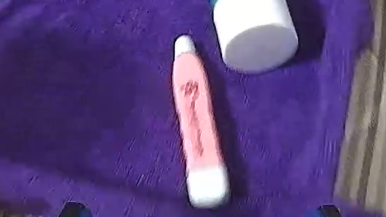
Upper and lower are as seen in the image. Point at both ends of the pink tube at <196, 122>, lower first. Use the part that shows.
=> <211, 207> and <182, 36>
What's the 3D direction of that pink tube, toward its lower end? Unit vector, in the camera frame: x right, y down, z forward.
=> (0.14, 0.83, -0.54)
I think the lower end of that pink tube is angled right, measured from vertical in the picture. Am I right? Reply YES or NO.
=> YES
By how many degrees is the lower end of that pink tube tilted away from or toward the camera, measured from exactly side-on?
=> 32 degrees toward
